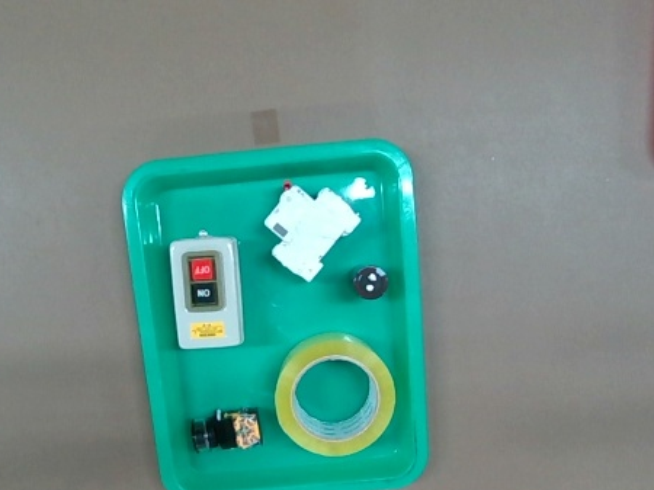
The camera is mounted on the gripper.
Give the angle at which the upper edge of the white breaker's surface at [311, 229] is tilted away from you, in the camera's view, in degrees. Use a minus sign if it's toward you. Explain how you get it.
Normal (right, down, forward): (0.09, -0.02, -1.00)
Result: 2
